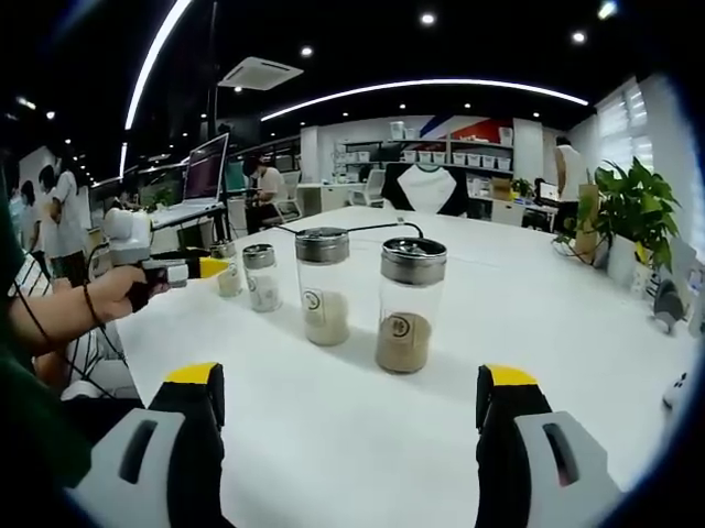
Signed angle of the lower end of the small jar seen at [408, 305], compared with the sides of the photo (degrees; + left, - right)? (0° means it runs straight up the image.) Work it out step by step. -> Ends: lower [396, 372]; upper [415, 237]
Result: 8
